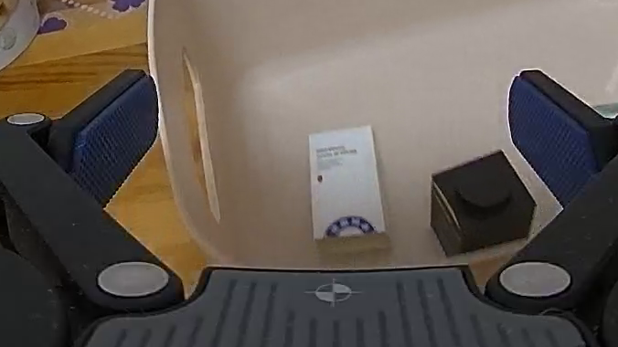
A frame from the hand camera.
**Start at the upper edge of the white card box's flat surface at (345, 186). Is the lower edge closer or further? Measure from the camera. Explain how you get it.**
Normal (right, down, forward): x=-0.17, y=-0.55, z=-0.82
Result: Closer.

